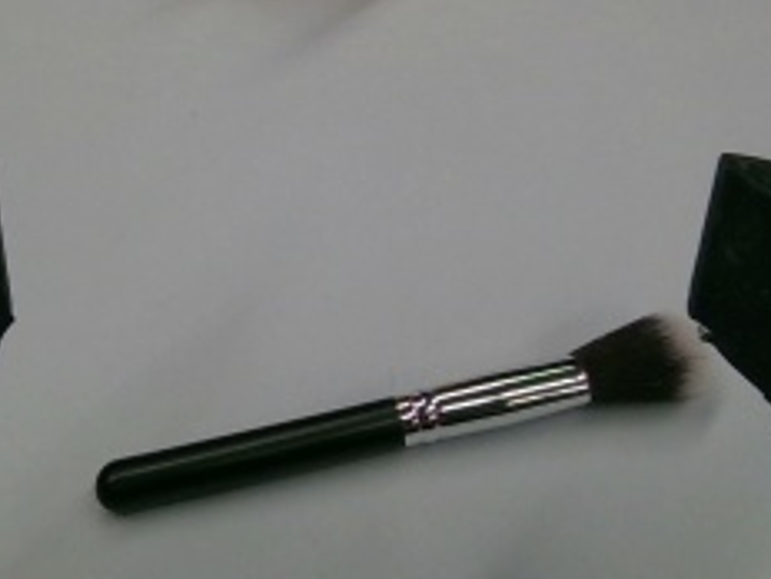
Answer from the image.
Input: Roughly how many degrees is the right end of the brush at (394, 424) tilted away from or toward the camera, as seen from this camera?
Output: Away from the camera by 8°.
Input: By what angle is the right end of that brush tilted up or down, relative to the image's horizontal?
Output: Up by 13°.
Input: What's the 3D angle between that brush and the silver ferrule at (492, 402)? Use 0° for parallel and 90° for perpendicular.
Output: 1°.
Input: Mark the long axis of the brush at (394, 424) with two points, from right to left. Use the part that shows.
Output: (701, 350) and (97, 494)
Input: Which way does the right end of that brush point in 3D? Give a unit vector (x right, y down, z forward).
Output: x=0.96, y=-0.22, z=0.15
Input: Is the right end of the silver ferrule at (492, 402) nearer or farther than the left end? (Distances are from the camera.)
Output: Farther.
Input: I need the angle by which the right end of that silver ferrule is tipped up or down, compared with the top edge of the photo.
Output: Up by 13°.
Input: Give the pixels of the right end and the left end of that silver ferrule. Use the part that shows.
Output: (588, 380) and (401, 423)
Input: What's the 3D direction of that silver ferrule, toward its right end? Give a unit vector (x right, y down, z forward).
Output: x=0.97, y=-0.22, z=0.13
